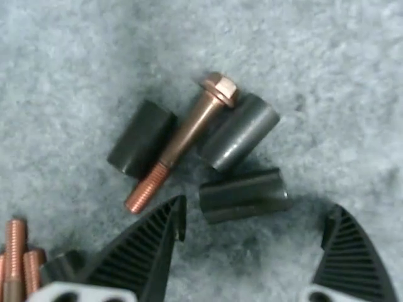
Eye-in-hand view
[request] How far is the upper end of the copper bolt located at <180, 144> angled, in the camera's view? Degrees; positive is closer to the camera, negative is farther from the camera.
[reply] 12
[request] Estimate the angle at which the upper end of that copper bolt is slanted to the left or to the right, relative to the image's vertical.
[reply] right by 37°
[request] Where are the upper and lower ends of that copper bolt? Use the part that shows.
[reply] <229, 78> and <129, 210>
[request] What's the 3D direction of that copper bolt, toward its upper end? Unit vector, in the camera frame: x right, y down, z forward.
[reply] x=0.60, y=-0.78, z=-0.16
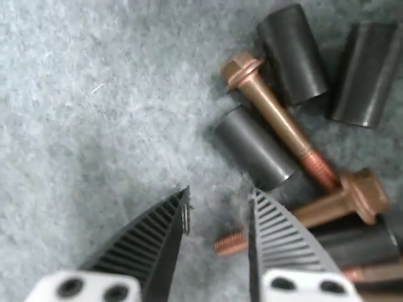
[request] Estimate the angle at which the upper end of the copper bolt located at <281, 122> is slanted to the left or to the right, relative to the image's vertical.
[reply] left by 38°
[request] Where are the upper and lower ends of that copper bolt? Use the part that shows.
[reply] <231, 58> and <334, 189>
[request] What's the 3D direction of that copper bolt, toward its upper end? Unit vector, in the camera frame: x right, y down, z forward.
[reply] x=-0.63, y=-0.78, z=-0.04
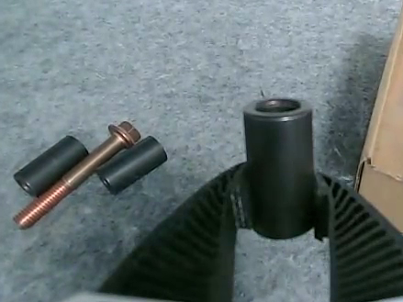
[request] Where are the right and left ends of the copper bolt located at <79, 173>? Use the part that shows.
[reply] <133, 126> and <19, 226>
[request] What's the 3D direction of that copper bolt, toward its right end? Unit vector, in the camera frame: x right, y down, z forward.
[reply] x=0.65, y=-0.69, z=0.31
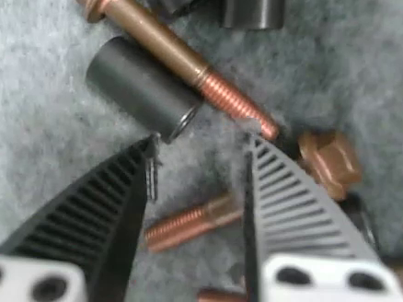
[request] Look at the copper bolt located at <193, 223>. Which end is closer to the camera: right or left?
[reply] right
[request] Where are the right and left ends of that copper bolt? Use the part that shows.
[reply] <239, 203> and <146, 243>
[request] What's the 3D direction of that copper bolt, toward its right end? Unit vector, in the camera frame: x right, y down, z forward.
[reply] x=0.85, y=-0.41, z=-0.32
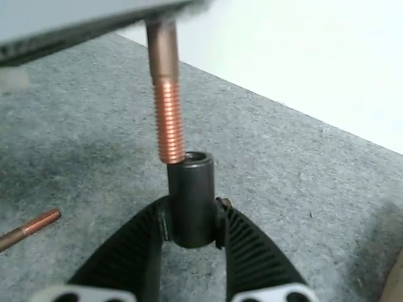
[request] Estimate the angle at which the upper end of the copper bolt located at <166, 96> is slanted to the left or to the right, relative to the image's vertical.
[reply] left by 5°
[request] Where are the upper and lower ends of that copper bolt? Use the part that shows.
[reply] <160, 22> and <172, 163>
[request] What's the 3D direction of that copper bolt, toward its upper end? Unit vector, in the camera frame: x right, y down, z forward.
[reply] x=-0.05, y=-0.96, z=-0.27
